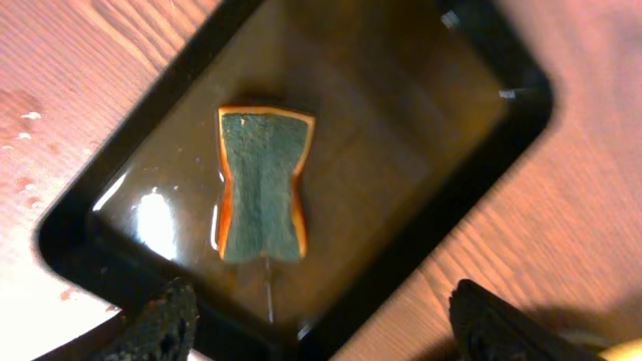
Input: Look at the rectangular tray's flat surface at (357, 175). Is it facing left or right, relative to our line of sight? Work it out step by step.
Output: Normal (right, down, forward): (0.18, 0.26, -0.95)
Result: right
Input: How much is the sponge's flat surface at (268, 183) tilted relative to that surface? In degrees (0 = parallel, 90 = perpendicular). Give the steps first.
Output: Normal (right, down, forward): (0.17, 0.26, -0.95)
Other normal: (0.18, 0.26, -0.95)
Result: 1 degree
